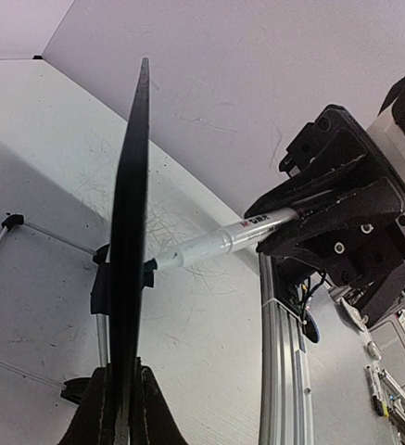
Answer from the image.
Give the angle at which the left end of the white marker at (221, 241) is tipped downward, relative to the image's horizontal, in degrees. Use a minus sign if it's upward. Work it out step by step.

Ends: left (145, 268); right (297, 212)
Result: 20

